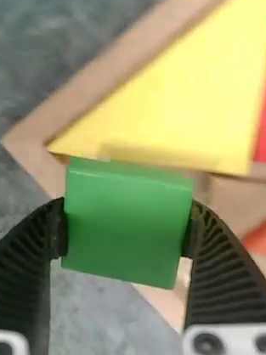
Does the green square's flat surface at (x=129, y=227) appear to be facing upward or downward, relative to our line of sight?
down

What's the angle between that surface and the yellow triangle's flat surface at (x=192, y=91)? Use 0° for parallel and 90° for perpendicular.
7°

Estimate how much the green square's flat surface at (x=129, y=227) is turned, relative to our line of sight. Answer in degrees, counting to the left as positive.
6

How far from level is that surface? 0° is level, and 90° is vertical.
8°

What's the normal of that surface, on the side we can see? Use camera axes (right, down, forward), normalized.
[-0.08, 0.35, -0.93]

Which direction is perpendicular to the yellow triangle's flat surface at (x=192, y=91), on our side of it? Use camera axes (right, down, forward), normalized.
[0.02, 0.29, -0.96]

